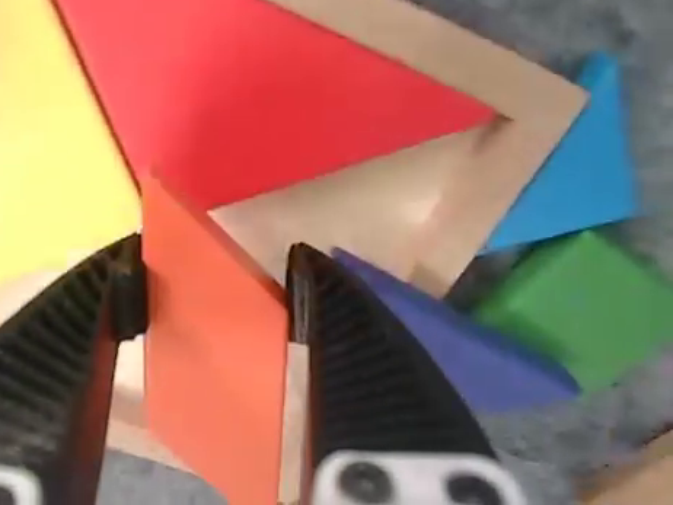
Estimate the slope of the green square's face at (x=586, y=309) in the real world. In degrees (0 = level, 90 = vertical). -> 1°
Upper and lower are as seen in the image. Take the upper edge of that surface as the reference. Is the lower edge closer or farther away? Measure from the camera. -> farther away
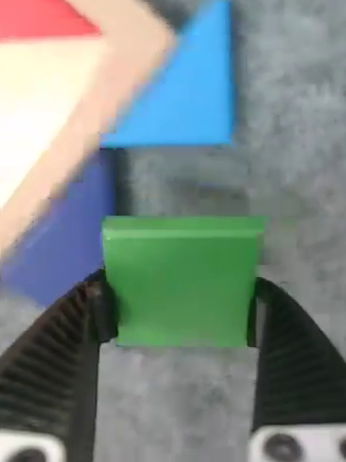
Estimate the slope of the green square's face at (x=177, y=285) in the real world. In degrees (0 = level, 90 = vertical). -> 6°
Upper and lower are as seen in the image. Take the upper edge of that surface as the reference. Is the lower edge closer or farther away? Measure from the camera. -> farther away
